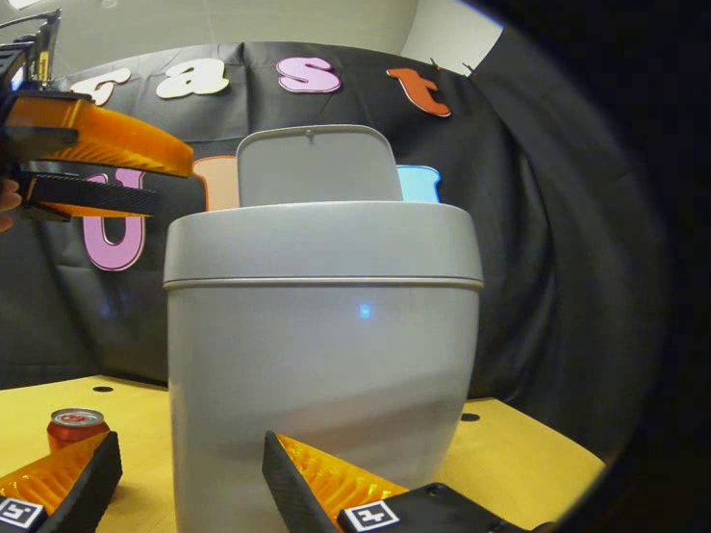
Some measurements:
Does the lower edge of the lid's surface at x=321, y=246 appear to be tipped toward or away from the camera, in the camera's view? toward
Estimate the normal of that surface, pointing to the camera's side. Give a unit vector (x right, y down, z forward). (0.19, -0.12, -0.97)
